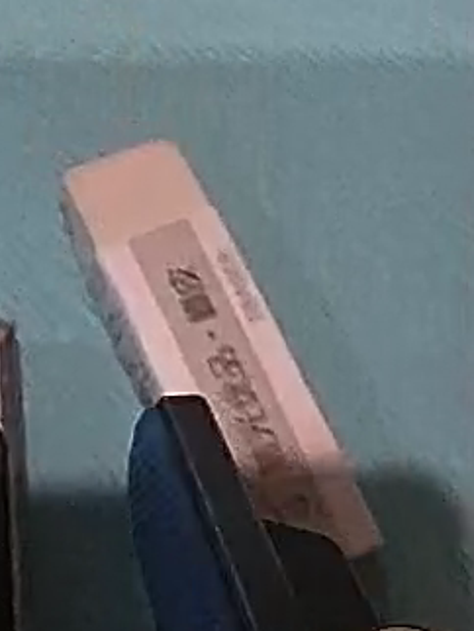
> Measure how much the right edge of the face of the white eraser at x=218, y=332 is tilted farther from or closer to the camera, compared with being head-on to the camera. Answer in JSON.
{"direction": "farther", "degrees": 10}
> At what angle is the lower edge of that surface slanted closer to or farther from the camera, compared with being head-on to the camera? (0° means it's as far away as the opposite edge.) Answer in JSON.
{"direction": "closer", "degrees": 21}
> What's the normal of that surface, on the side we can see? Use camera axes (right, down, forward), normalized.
(0.18, -0.37, -0.91)
